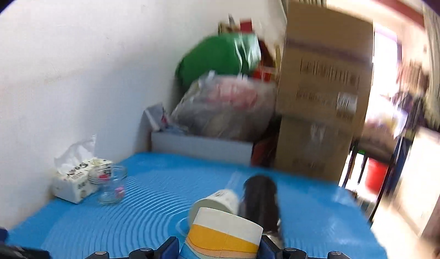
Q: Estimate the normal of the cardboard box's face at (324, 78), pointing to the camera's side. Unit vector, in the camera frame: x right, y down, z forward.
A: [-0.34, 0.13, -0.93]
